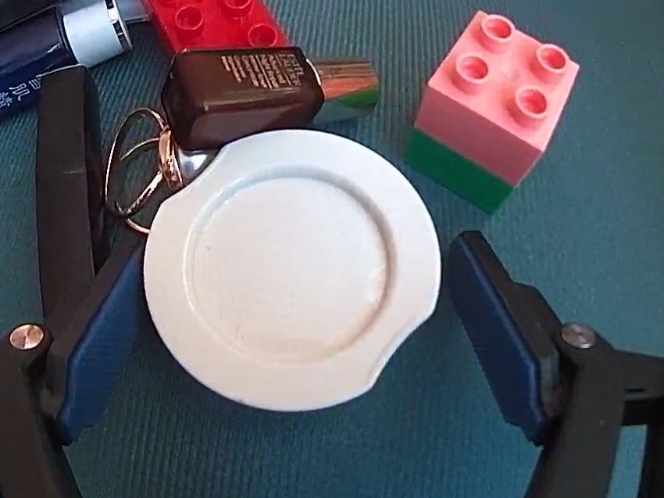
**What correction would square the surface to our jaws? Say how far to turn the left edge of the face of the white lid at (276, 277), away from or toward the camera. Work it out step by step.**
Normal (right, down, forward): x=0.07, y=-0.29, z=-0.96
Line between the fingertips: x=1.00, y=-0.01, z=0.06
Result: Turn it away from the camera by 1°.

